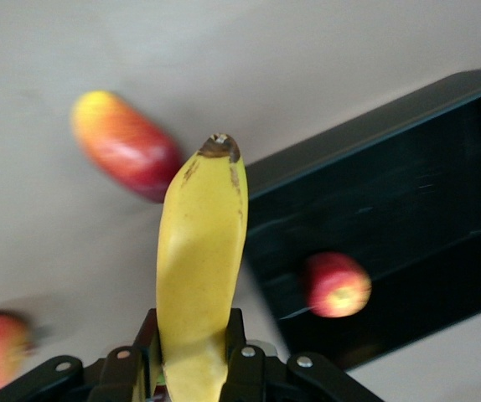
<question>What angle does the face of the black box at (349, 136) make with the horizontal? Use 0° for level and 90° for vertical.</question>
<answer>84 deg.</answer>
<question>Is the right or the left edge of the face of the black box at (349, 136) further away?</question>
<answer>The left edge.</answer>
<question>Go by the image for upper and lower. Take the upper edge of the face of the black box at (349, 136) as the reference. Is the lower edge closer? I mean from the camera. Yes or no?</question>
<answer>Yes.</answer>
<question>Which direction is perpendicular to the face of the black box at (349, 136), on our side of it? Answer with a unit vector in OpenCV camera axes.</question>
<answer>[-0.37, -0.88, -0.31]</answer>
